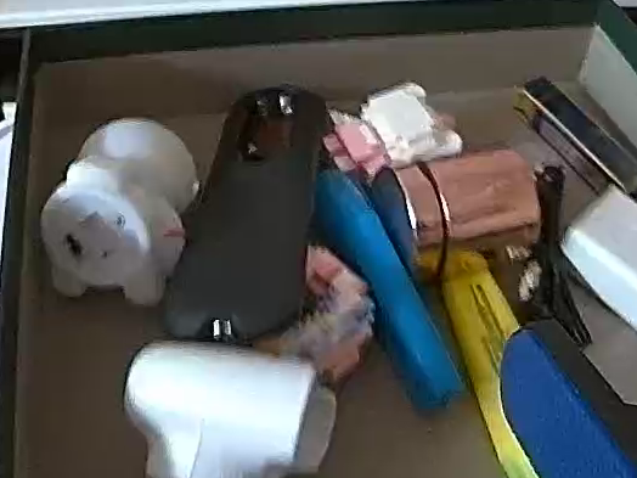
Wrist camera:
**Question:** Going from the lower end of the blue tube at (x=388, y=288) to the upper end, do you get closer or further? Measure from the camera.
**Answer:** further

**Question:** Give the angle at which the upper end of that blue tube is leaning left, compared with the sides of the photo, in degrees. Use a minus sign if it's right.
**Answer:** 29

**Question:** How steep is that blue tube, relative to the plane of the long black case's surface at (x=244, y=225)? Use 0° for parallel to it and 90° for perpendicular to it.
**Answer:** 18 degrees

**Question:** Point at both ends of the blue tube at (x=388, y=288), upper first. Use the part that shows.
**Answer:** (x=322, y=171) and (x=452, y=405)

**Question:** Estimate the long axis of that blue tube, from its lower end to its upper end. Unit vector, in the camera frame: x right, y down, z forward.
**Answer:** x=-0.41, y=-0.77, z=0.49

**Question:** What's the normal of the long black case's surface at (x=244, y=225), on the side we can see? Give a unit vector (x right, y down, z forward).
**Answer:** x=-0.06, y=-0.77, z=-0.63

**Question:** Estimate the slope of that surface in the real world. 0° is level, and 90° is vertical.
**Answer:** 15 degrees

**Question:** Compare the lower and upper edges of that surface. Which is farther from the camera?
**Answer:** upper

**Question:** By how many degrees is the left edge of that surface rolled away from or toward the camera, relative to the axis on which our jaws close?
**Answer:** away by 10 degrees

